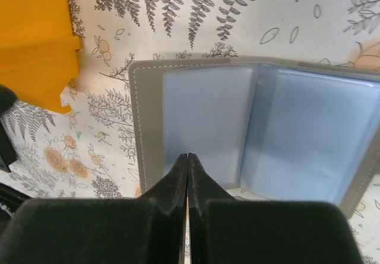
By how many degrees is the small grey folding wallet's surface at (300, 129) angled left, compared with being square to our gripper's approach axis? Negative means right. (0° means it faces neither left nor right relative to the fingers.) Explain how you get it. Normal (right, down, forward): (-0.40, 0.44, -0.80)
Fingers: (0.00, -0.77, 0.64)
Result: 25
